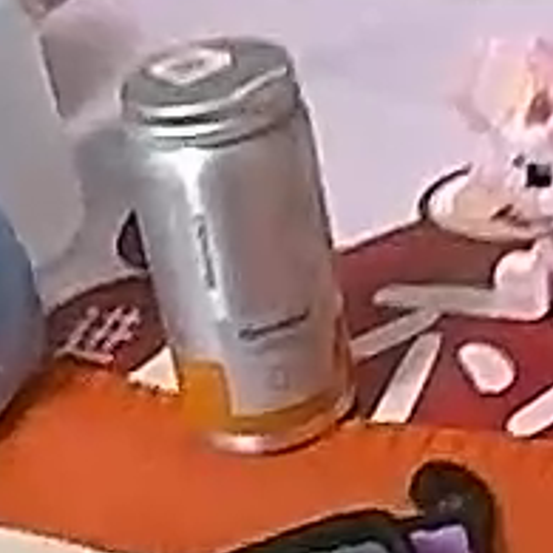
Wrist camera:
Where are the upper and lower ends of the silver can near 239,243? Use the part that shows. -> 206,38 and 275,449
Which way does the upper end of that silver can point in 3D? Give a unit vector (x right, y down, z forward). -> x=-0.15, y=-0.90, z=-0.42
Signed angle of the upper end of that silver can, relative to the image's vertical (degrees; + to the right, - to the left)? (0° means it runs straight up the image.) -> -10
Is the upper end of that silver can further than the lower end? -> No.
